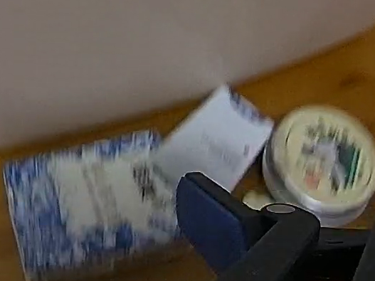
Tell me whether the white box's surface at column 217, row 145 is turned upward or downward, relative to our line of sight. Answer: up
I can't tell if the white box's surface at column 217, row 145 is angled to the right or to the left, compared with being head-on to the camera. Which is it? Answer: right
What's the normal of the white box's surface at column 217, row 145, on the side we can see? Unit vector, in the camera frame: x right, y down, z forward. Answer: x=0.46, y=-0.70, z=-0.55
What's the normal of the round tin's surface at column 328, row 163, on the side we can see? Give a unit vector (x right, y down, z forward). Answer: x=0.18, y=-0.54, z=-0.82
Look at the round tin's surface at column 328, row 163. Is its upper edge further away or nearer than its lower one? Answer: further away
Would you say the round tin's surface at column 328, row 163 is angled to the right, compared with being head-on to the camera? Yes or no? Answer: yes
